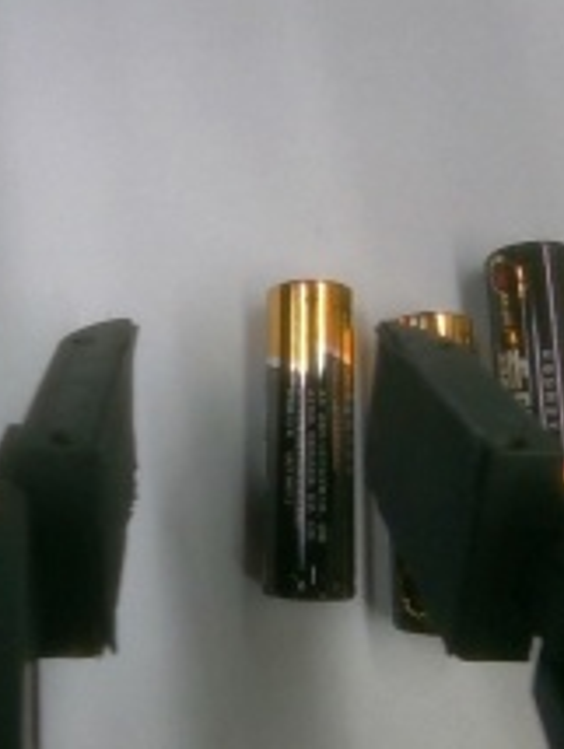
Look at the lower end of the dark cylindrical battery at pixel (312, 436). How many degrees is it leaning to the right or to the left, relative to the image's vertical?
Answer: 2 degrees to the left
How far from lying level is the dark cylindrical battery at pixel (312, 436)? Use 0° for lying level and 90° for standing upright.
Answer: 4 degrees
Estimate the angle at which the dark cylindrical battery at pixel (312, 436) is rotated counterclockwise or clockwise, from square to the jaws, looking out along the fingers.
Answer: 4 degrees clockwise
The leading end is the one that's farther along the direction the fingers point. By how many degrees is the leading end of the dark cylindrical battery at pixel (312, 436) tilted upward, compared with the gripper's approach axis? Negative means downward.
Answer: 62
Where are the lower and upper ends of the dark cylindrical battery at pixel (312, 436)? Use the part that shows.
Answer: (307, 598) and (317, 281)
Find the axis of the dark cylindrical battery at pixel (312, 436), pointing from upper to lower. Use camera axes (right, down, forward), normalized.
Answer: [-0.04, 0.99, -0.13]
